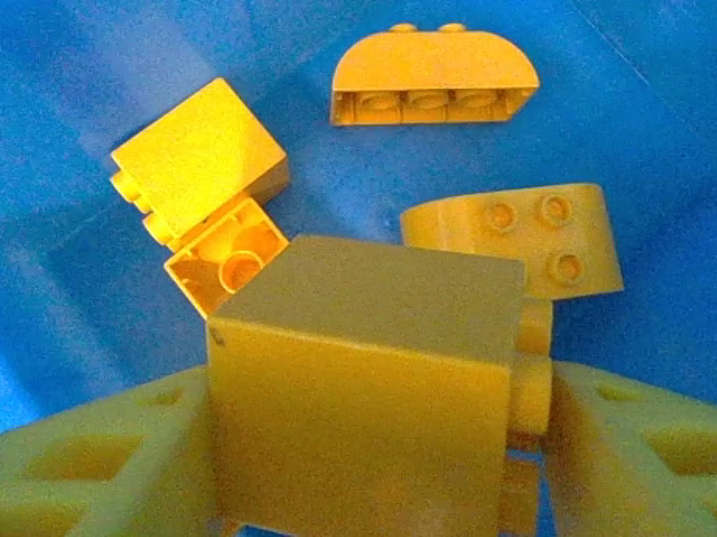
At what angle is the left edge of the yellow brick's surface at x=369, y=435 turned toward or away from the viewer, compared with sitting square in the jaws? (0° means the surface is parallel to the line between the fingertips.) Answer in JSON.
{"direction": "away", "degrees": 10}

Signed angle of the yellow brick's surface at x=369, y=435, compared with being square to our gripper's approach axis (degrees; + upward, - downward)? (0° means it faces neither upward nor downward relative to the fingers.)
15

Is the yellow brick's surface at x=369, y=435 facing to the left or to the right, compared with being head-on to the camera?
Left.

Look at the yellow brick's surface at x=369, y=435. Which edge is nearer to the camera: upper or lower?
Upper.

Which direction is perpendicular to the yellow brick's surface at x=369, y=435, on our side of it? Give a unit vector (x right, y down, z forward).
x=-0.22, y=0.35, z=-0.91

